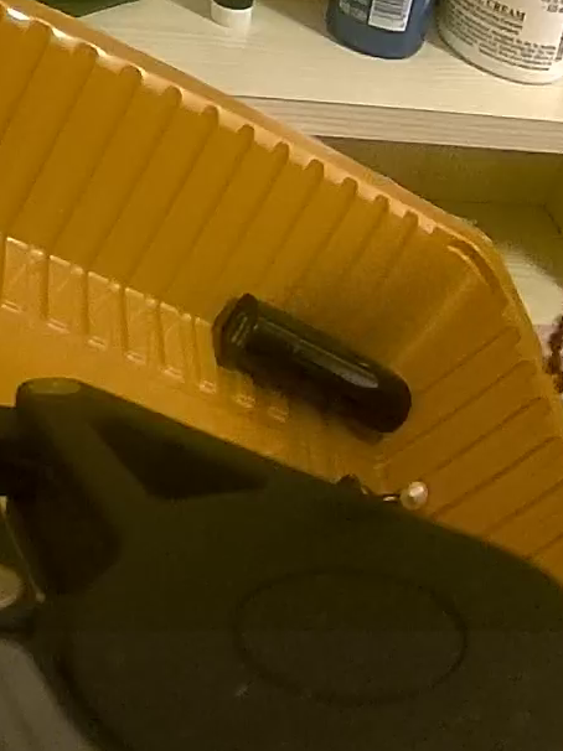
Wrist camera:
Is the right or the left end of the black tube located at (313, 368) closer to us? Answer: left
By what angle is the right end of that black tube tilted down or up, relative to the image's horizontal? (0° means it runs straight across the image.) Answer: down by 29 degrees
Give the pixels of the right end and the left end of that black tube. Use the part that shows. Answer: (407, 419) and (217, 316)
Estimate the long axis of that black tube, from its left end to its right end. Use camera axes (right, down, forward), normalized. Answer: (0.82, 0.44, 0.37)
